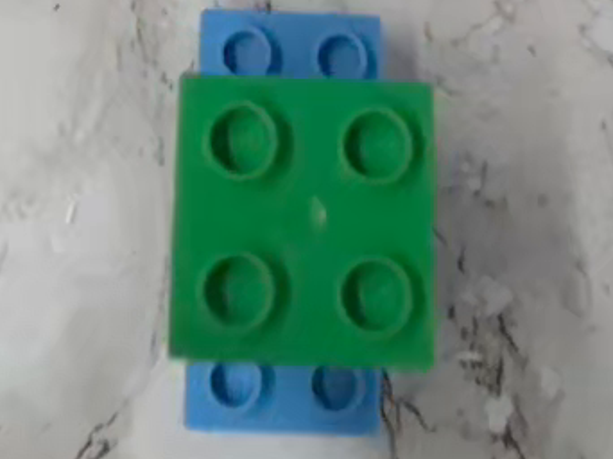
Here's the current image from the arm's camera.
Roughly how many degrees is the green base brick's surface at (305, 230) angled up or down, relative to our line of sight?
Down by 2°
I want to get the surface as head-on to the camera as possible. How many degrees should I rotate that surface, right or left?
Turn it left by 5°
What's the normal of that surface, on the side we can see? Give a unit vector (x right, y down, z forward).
[0.09, 0.03, -1.00]
